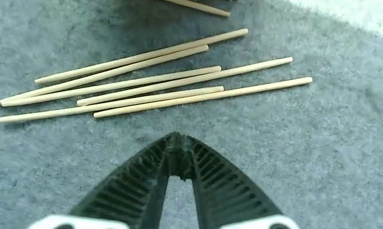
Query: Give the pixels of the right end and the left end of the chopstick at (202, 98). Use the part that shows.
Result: (312, 80) and (93, 115)
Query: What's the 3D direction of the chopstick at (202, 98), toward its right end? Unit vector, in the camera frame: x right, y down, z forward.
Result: [0.99, -0.16, -0.01]
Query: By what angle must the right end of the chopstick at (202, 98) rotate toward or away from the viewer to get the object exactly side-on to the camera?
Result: turn it 3° toward the viewer
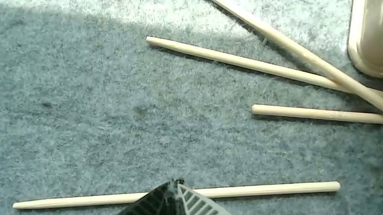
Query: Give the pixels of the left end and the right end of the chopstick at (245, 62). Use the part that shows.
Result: (146, 38) and (353, 89)
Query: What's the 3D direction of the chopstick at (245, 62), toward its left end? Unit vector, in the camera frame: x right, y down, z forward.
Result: [-0.95, -0.26, 0.15]
